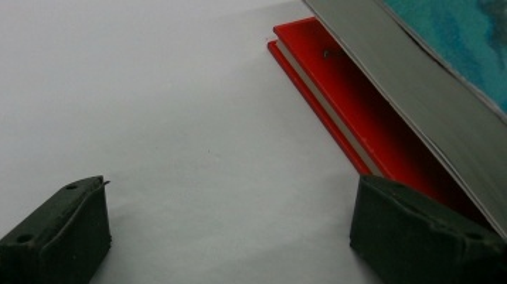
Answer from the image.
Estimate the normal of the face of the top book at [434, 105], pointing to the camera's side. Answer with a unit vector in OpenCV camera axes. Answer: (-0.89, 0.23, -0.39)
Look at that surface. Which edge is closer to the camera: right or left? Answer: right
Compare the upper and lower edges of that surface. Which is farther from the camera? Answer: lower
